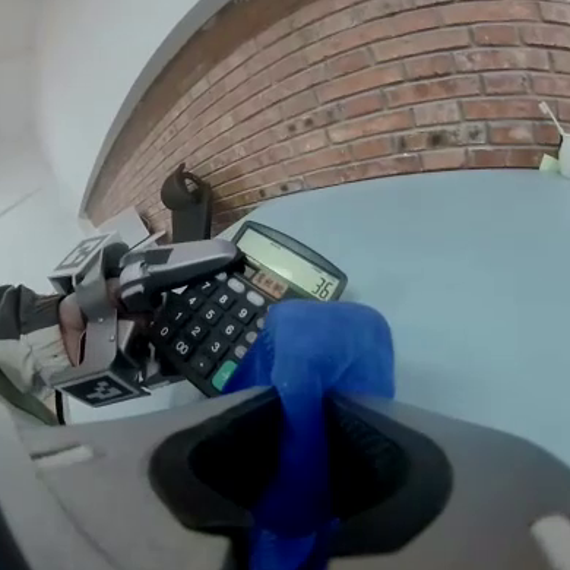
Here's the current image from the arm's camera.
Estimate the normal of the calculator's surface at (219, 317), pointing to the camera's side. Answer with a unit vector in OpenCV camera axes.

(0.02, -0.45, -0.89)

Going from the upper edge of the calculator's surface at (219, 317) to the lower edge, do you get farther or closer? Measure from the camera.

closer

